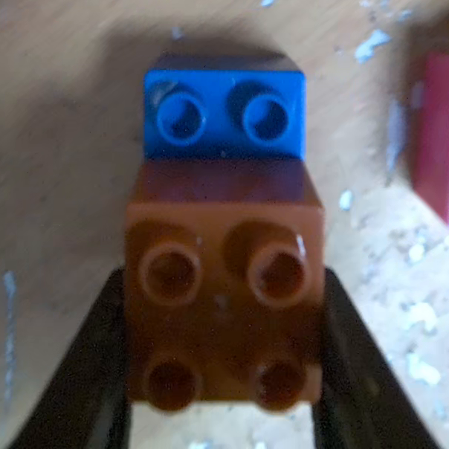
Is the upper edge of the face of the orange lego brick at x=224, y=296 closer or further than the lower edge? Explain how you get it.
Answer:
Normal (right, down, forward): x=0.00, y=0.40, z=-0.91
Result: closer
